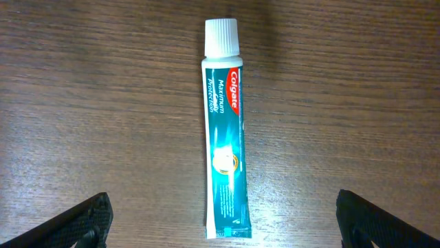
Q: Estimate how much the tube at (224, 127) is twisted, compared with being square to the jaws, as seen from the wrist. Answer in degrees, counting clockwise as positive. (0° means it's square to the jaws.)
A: -3
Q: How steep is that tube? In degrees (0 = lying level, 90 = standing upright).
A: 4°
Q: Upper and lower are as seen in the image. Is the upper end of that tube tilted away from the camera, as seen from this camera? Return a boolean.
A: false
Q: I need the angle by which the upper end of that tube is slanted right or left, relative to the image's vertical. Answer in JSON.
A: {"direction": "left", "degrees": 3}
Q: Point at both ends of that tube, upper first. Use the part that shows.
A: (219, 18) and (230, 238)
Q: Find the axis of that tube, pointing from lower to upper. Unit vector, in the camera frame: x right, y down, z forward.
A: [-0.05, -0.93, -0.36]
